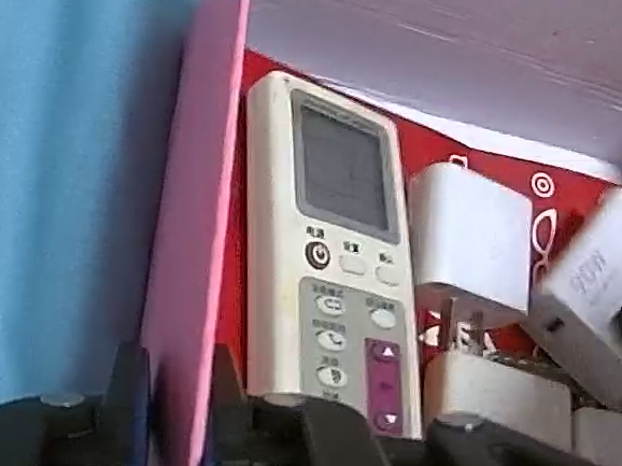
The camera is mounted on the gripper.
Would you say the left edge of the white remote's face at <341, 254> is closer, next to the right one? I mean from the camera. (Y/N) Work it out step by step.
Normal (right, down, forward): [0.61, -0.35, -0.71]
Result: Y
